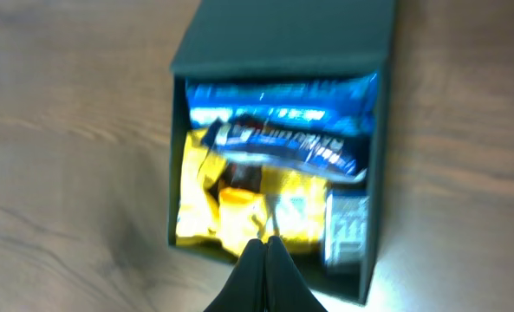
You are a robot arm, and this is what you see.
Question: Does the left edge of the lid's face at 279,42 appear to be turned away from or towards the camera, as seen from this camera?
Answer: away

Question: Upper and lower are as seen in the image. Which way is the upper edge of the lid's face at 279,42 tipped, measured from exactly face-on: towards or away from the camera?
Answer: away

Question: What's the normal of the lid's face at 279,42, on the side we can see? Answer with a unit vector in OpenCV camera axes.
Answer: x=-0.39, y=-0.39, z=-0.83

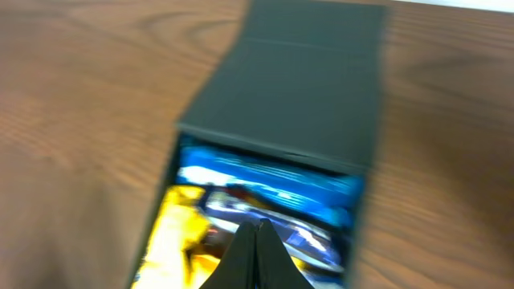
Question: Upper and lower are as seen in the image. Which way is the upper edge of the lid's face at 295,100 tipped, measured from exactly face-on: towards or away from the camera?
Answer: away

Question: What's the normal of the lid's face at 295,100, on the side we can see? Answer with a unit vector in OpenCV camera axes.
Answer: x=-0.04, y=-0.65, z=-0.76

